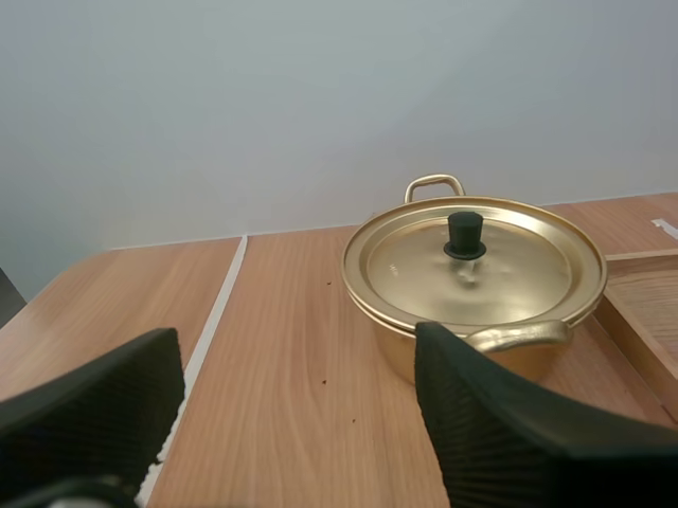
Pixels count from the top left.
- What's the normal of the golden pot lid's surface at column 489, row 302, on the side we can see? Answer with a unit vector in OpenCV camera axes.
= x=-0.15, y=-0.84, z=-0.52
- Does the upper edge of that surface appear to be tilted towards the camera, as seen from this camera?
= no
